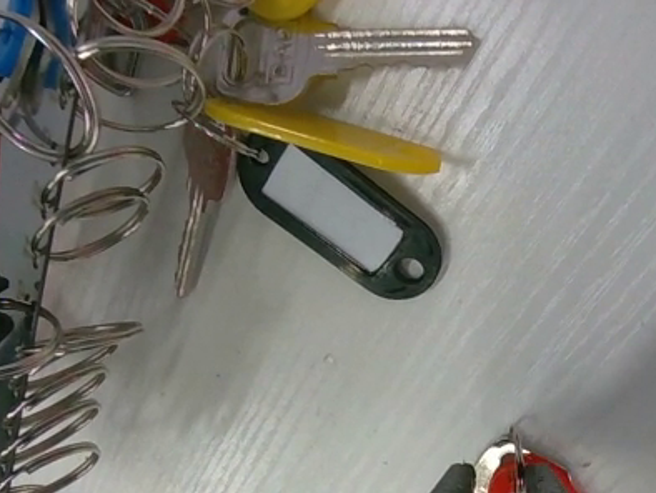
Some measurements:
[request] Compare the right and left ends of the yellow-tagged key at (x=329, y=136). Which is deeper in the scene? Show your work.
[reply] Ends: right (x=440, y=166); left (x=205, y=103)
Axis, left to right (right, down, forward): [0.97, 0.21, -0.15]
Result: left
